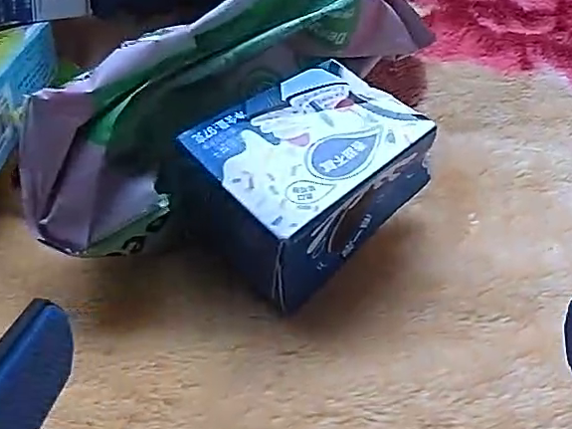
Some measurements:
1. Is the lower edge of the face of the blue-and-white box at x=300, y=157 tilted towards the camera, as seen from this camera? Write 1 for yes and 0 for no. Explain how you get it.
Normal (right, down, forward): x=-0.01, y=-0.60, z=-0.80
Result: 1
